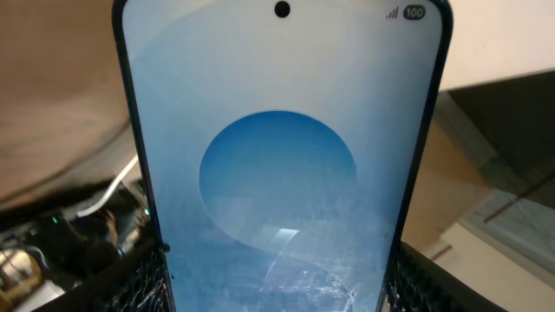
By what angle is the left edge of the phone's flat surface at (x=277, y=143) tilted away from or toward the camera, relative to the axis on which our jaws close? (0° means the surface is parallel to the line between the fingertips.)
0°
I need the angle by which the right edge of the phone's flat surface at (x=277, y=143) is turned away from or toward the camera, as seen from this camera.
0°
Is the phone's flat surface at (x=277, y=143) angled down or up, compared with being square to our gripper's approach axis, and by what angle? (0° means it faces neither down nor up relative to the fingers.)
4° up
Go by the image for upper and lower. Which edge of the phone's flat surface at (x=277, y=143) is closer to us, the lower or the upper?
the upper edge
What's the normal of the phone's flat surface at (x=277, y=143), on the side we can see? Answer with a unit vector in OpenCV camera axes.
x=0.00, y=0.37, z=-0.93
